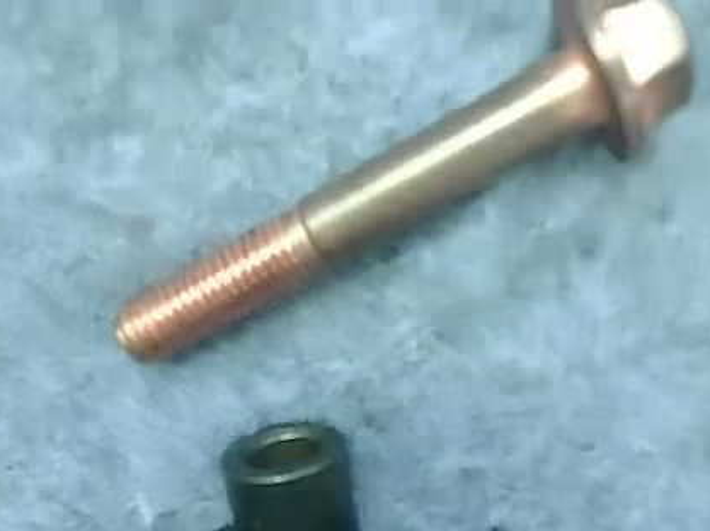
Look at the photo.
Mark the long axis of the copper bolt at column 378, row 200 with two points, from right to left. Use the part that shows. column 685, row 28 and column 120, row 345
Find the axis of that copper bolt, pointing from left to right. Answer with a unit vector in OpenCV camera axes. x=0.87, y=-0.46, z=-0.17
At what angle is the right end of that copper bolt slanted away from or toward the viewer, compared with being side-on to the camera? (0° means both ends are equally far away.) 7° toward the viewer
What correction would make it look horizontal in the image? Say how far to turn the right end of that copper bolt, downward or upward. turn it 29° downward
